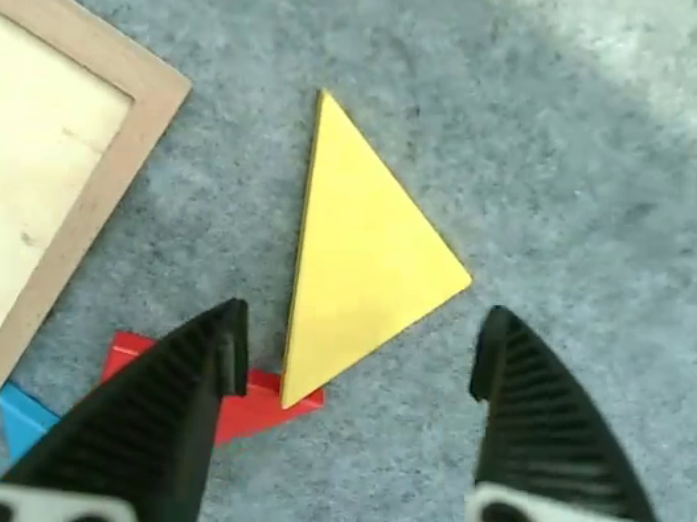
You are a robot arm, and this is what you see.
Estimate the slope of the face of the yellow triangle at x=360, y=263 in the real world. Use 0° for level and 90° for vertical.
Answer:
3 degrees
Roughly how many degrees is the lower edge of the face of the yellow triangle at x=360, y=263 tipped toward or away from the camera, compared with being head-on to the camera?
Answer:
Away from the camera by 28 degrees
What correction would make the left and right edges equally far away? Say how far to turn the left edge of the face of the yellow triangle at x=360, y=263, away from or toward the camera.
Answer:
Turn it away from the camera by 8 degrees
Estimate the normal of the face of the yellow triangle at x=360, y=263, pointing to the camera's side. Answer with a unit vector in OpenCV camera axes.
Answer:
x=0.10, y=0.46, z=-0.88
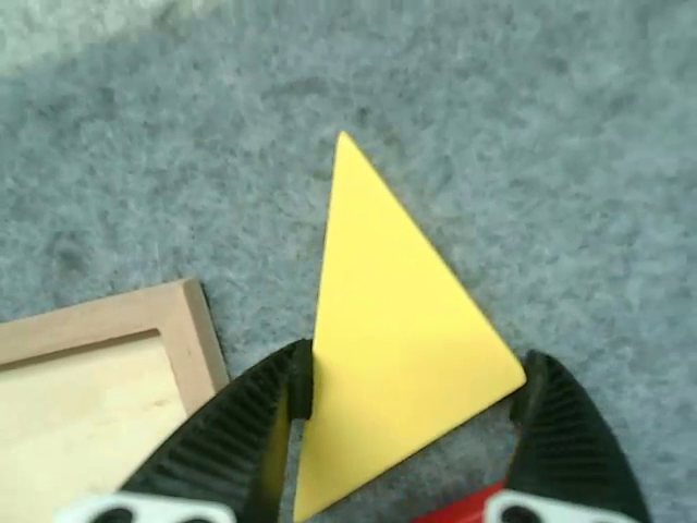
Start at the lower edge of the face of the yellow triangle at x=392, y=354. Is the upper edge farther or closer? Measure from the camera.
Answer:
Closer
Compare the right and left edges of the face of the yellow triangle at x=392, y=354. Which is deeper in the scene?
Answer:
The left edge
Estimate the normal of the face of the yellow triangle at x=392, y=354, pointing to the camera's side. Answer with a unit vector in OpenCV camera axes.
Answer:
x=-0.25, y=0.15, z=-0.96
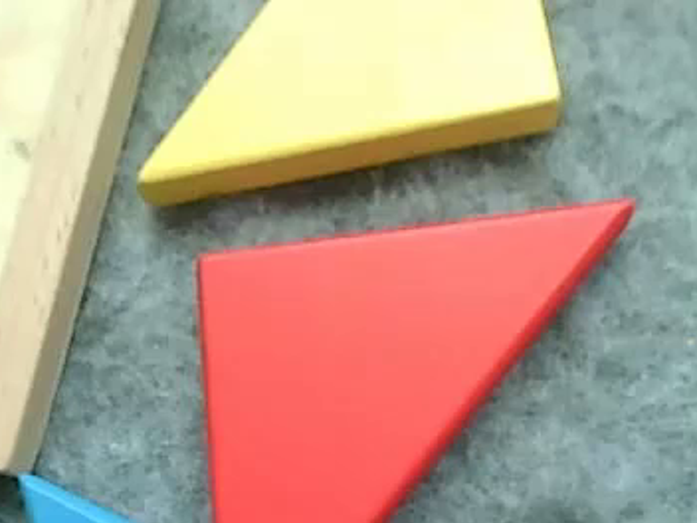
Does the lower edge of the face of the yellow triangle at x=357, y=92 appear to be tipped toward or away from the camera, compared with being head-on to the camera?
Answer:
Toward the camera
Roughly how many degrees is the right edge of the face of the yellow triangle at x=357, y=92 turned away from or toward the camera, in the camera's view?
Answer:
Toward the camera by 8 degrees
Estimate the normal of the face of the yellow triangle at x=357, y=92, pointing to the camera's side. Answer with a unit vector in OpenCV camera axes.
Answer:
x=-0.12, y=-0.40, z=-0.91
